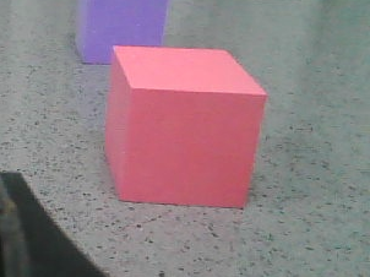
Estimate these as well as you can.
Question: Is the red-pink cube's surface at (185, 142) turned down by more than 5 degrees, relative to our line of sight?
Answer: Yes

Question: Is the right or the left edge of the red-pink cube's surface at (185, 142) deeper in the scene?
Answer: The right edge

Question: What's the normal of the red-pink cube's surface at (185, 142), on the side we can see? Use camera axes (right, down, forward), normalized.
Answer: (0.19, 0.45, -0.87)

